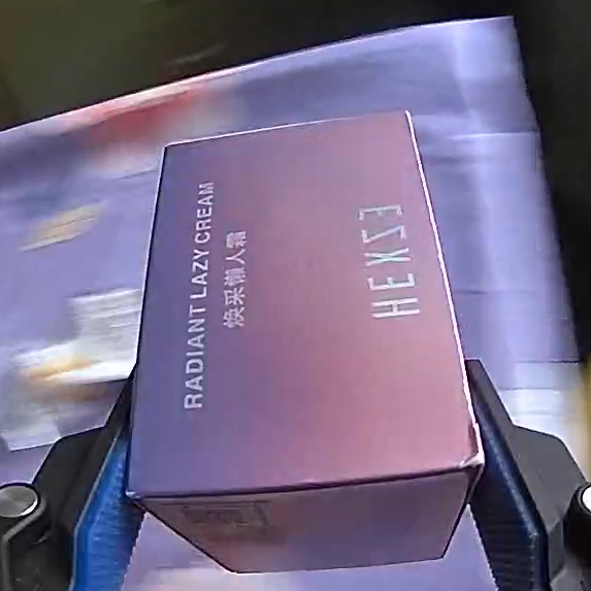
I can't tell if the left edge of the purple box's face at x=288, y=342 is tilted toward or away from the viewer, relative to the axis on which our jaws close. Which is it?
away
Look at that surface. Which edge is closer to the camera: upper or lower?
the lower edge
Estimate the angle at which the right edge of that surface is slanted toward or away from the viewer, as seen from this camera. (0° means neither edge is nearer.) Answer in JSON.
{"direction": "toward", "degrees": 12}
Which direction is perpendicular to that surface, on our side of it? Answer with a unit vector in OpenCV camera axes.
x=-0.17, y=-0.53, z=-0.83
